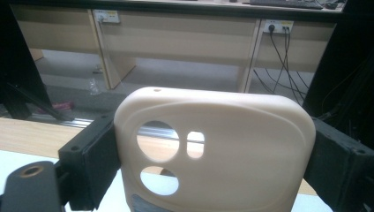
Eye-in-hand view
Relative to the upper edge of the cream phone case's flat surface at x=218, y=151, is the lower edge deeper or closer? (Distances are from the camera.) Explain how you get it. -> Normal (right, down, forward): (-0.13, 0.29, -0.95)
Result: Deeper
